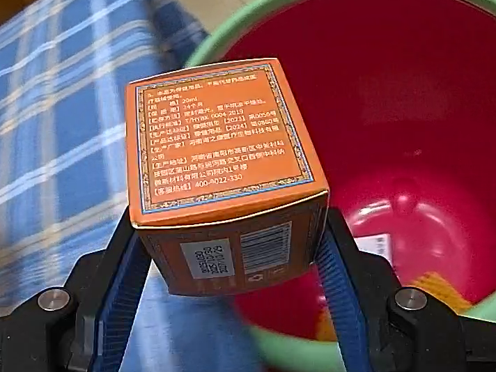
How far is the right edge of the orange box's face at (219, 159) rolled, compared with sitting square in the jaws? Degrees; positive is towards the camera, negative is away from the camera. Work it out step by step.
Normal (right, down, forward): x=0.00, y=-0.51, z=-0.86
Line between the fingertips: x=1.00, y=0.00, z=0.03
Result: 2
